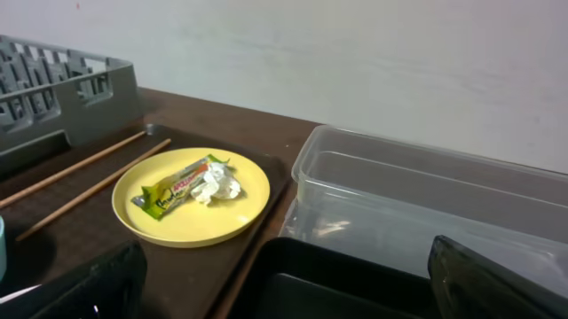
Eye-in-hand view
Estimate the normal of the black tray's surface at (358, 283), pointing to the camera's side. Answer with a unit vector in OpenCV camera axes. [-0.29, 0.36, -0.89]
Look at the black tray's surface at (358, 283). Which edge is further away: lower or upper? the lower edge
